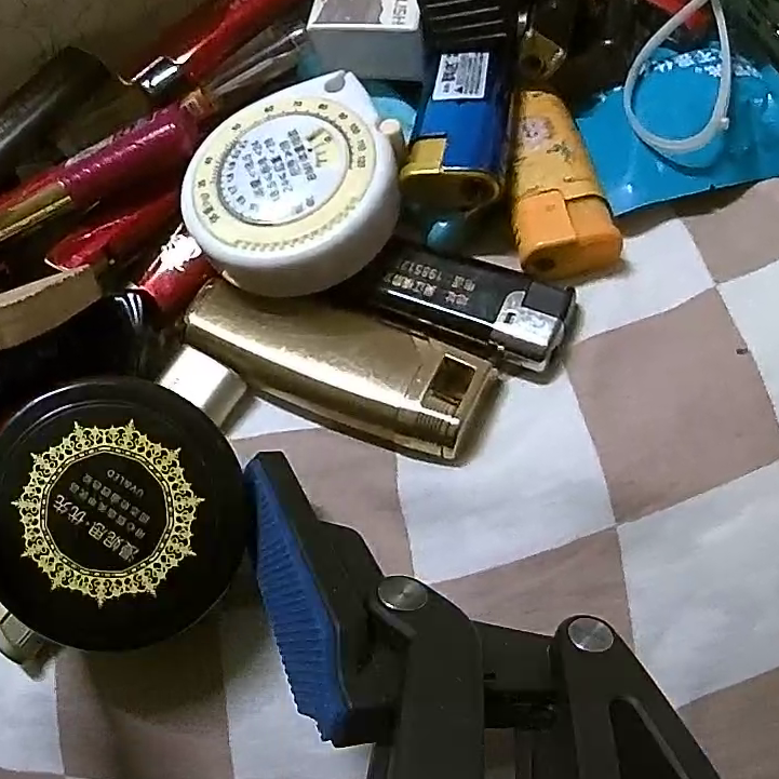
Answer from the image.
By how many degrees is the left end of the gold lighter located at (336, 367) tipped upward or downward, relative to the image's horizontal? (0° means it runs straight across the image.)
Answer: 20° upward
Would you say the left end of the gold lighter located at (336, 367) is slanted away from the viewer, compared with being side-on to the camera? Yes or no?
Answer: yes
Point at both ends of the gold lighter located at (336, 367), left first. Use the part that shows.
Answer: (187, 312) and (484, 422)
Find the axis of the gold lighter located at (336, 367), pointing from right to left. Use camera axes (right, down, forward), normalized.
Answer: x=-0.89, y=-0.33, z=0.31
